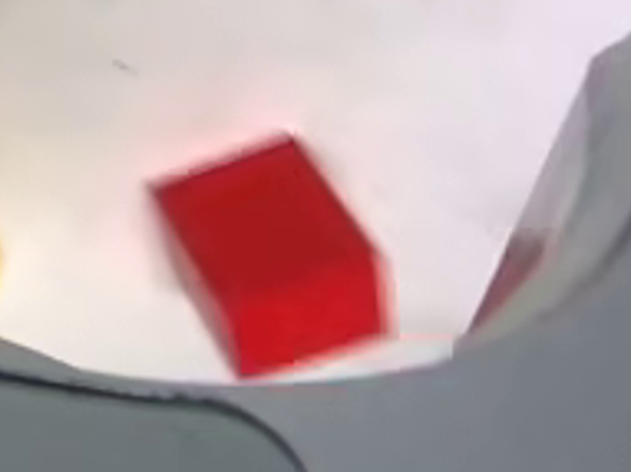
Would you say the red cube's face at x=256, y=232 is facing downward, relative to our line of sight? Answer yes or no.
no

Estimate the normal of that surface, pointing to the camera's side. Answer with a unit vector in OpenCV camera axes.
[-0.03, -0.47, -0.88]

